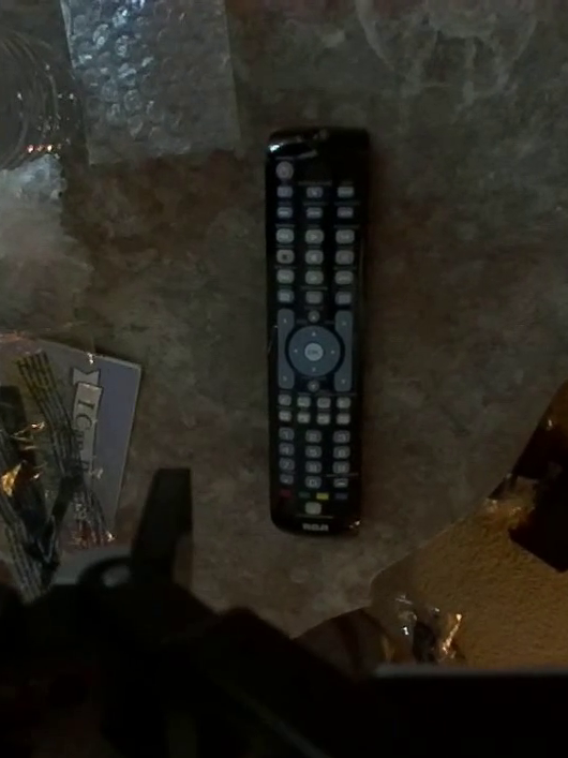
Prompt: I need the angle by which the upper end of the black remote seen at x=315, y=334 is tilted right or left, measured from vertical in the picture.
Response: 0°

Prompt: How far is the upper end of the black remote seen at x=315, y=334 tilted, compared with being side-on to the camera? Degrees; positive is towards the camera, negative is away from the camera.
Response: 15

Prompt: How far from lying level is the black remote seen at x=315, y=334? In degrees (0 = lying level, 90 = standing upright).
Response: 0°

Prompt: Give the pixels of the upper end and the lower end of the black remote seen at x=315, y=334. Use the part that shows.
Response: x=316, y=128 and x=313, y=533

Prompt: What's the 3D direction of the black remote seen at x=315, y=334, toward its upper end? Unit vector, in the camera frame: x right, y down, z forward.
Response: x=0.00, y=-0.95, z=-0.30

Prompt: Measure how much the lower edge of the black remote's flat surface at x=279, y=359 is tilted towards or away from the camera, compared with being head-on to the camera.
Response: away by 16°

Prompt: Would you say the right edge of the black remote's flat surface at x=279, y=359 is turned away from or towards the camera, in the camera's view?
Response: towards

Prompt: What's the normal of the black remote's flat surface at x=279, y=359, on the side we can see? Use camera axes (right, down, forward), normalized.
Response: x=-0.17, y=0.30, z=-0.94

